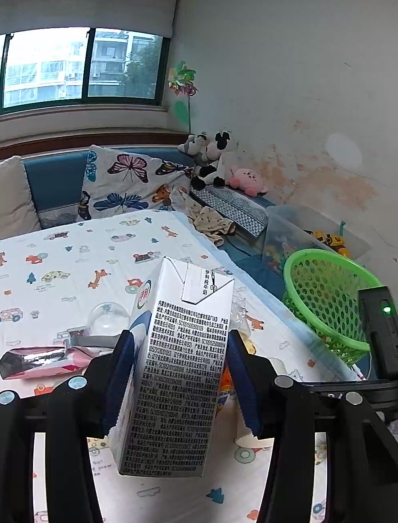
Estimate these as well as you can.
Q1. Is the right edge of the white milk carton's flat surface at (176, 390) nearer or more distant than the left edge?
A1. more distant

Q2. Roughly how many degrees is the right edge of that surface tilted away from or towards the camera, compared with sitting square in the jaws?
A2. away by 12°

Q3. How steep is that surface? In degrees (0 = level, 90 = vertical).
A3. 34°

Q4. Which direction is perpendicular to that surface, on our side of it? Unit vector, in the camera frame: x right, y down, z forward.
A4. (0.30, -0.36, -0.88)

